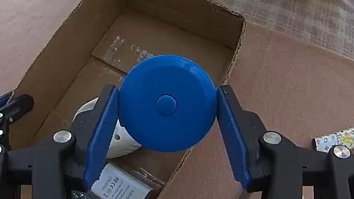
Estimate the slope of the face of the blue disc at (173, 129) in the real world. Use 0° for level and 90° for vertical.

26°

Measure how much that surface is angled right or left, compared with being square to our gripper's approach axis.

left by 6°

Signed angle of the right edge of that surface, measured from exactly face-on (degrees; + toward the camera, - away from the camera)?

4

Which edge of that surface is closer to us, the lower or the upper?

upper

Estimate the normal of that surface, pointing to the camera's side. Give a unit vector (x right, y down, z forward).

[-0.05, 0.16, -0.99]

